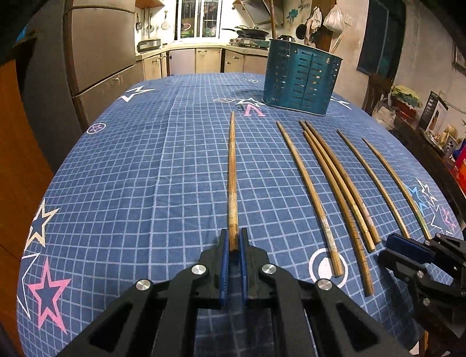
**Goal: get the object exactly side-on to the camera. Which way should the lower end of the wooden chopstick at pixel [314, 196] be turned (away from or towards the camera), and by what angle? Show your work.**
Ends: lower [340, 275]; upper [277, 121]
Axis, upper to lower (right, down, forward): (0.03, 0.68, -0.73)
Result: turn it 45 degrees away from the camera

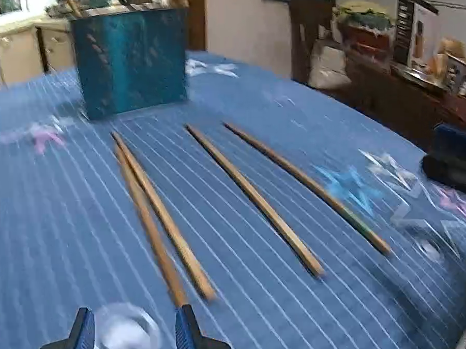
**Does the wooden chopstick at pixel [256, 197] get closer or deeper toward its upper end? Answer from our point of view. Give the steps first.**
Ends: upper [186, 124]; lower [320, 275]
Axis, lower to upper (right, down, forward): (-0.47, -0.50, 0.72)
Result: deeper

